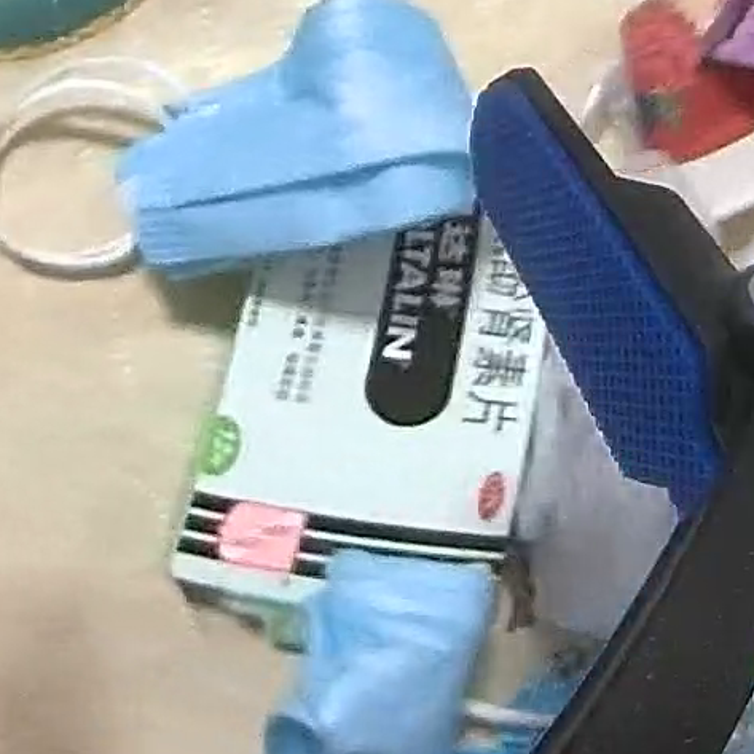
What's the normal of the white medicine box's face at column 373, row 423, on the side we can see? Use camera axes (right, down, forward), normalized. (0.19, -0.06, -0.98)
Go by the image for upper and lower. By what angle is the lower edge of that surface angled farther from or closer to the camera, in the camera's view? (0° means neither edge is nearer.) closer by 1°
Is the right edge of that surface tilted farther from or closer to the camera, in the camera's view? farther
